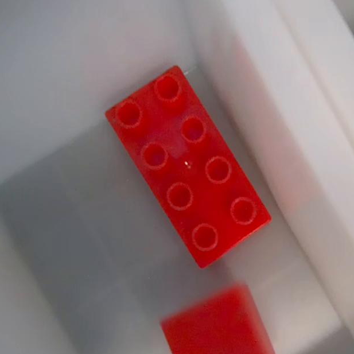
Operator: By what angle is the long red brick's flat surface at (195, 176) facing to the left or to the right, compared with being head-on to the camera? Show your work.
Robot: Normal (right, down, forward): x=-0.20, y=-0.12, z=-0.97
Result: 9 deg left.
